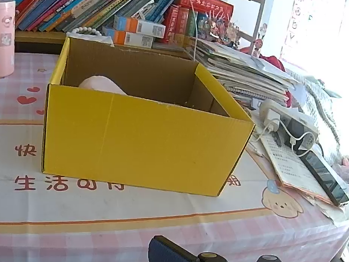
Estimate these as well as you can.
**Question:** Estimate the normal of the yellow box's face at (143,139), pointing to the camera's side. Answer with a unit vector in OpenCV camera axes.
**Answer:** (0.21, 0.54, -0.81)

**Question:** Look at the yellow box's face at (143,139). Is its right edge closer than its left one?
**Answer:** no

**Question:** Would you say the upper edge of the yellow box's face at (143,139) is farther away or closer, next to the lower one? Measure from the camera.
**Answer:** closer

